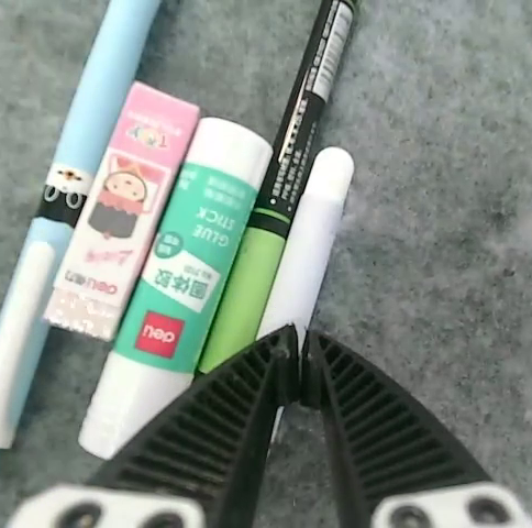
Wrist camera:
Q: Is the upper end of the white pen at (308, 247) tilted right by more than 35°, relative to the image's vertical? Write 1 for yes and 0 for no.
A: 0
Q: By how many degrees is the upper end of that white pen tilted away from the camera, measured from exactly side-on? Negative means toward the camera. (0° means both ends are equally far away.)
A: 7
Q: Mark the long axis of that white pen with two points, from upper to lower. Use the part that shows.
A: (338, 148) and (279, 344)
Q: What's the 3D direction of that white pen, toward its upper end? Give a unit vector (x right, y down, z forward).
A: [0.29, -0.95, 0.07]
